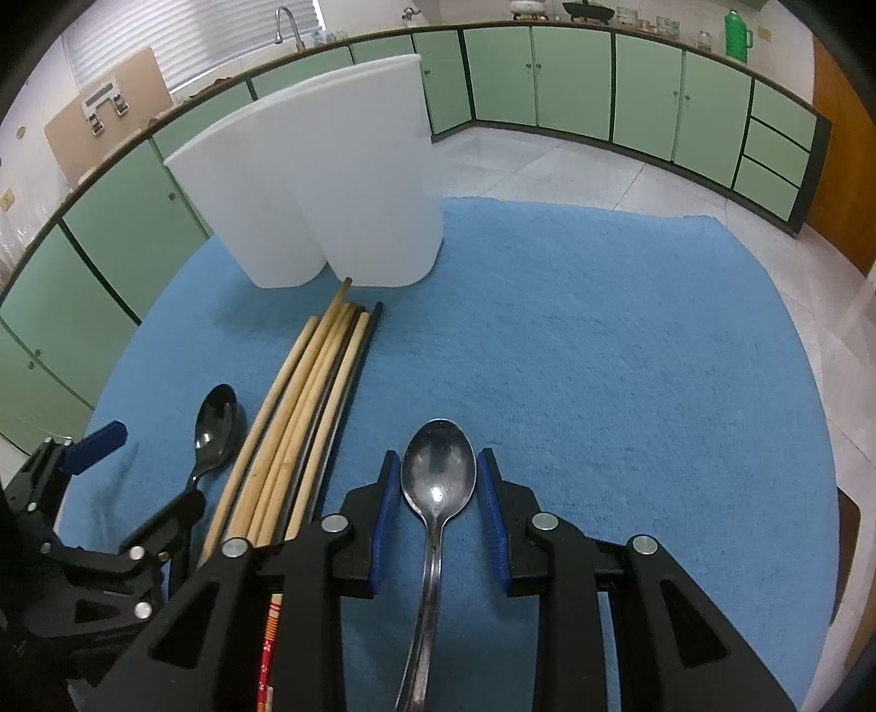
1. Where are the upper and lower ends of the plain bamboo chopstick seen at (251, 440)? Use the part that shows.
(316, 317) and (203, 568)
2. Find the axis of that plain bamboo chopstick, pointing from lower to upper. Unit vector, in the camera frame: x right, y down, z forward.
x=0.25, y=-0.79, z=0.56
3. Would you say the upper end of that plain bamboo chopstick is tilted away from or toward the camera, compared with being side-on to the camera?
away
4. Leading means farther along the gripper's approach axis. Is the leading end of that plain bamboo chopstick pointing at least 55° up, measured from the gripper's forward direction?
no
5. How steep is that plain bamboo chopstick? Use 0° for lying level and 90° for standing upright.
1°
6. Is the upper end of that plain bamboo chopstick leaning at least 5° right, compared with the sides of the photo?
yes
